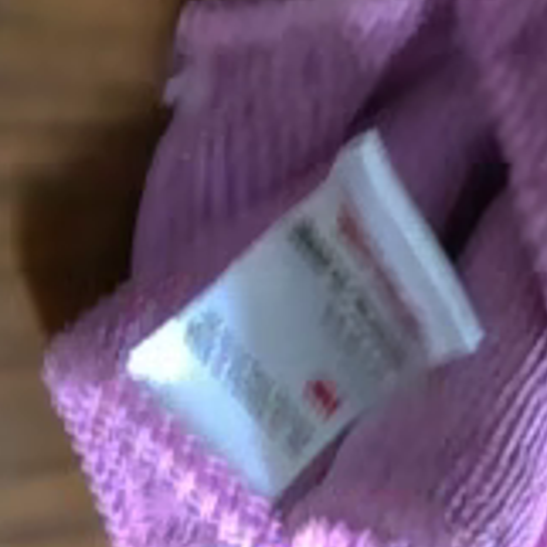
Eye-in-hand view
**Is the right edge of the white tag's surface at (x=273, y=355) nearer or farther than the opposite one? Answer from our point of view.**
Farther.

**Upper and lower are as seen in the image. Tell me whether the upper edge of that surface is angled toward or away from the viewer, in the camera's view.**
Toward.

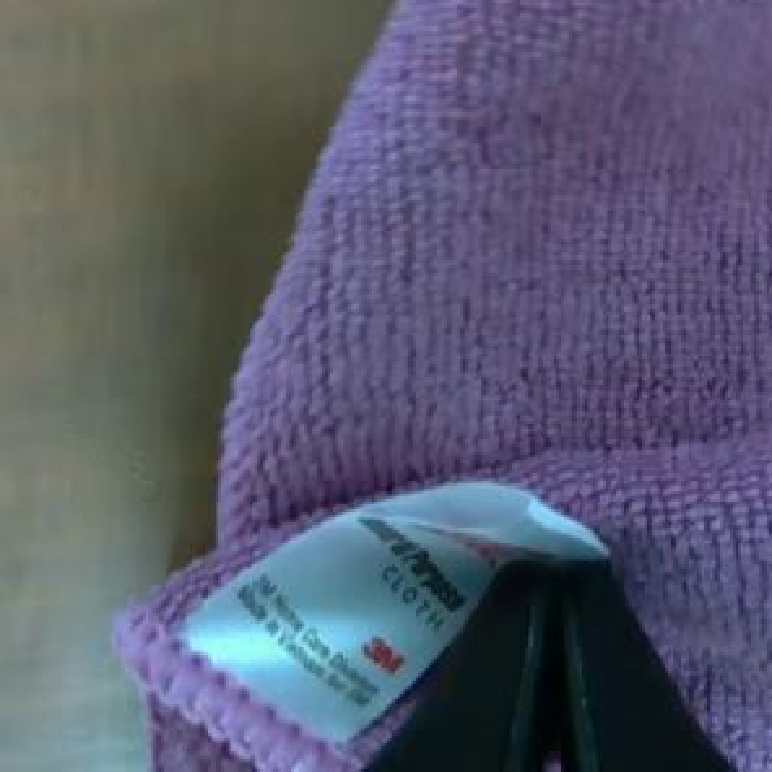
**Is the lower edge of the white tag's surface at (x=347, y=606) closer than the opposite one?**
No.

